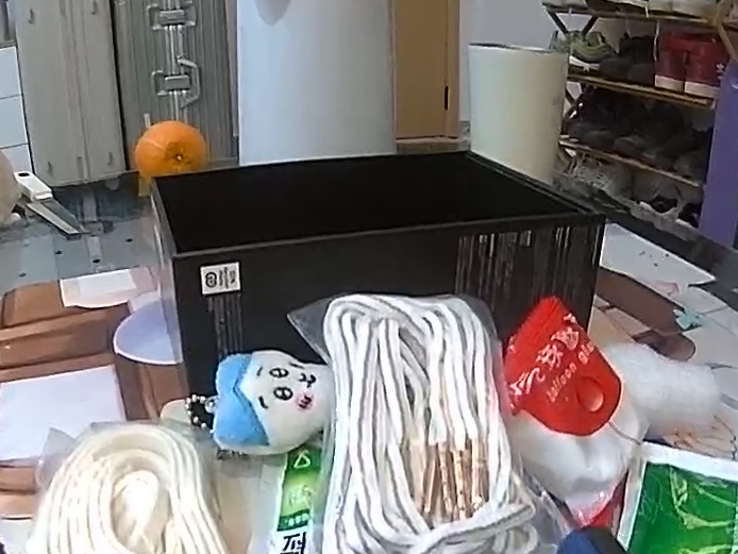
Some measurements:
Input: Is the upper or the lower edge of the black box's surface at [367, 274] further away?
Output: lower
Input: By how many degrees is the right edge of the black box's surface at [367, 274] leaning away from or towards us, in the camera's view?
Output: 23 deg away
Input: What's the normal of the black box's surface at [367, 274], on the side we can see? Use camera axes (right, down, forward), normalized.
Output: [0.37, 0.34, -0.86]
